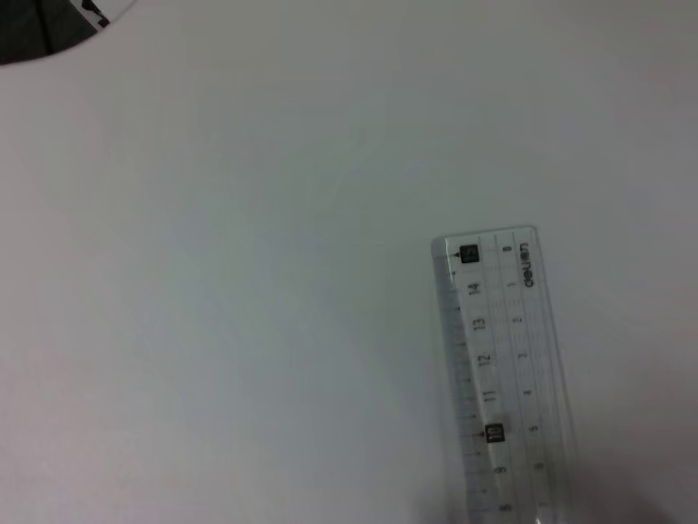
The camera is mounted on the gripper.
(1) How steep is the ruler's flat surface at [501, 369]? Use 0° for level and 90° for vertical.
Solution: 1°
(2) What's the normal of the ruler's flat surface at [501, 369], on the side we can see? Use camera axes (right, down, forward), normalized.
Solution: [-0.07, -0.01, -1.00]
